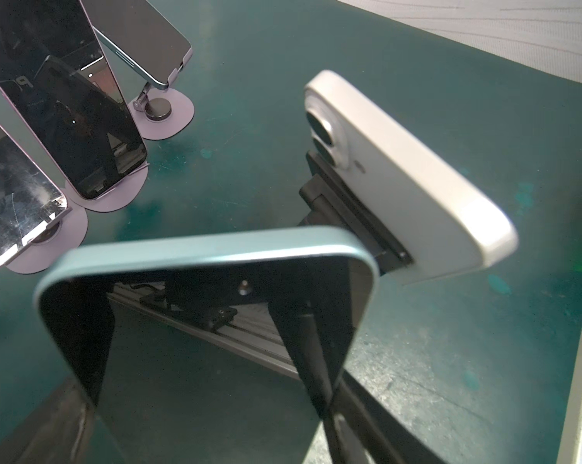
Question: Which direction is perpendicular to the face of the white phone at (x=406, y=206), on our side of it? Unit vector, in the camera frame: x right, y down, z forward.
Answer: x=-0.80, y=0.61, z=-0.01

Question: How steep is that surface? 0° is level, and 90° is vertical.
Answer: 62 deg.

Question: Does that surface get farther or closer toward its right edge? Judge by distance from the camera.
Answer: Closer.

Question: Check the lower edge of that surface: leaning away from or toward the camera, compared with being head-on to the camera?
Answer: Away.

